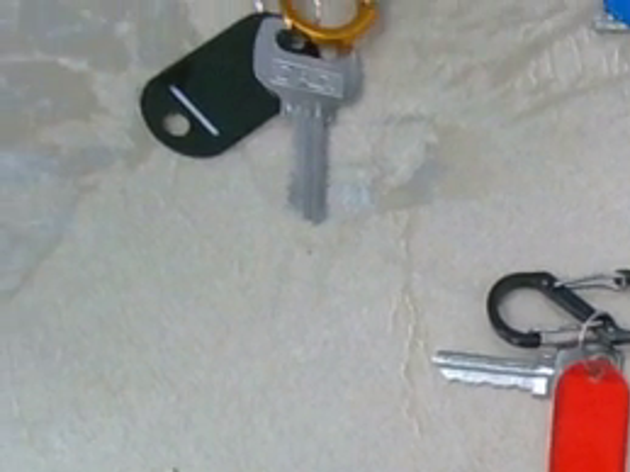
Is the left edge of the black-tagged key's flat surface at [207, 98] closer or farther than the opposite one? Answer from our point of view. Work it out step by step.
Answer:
Normal (right, down, forward): (-0.08, -0.28, -0.96)
Result: Farther.
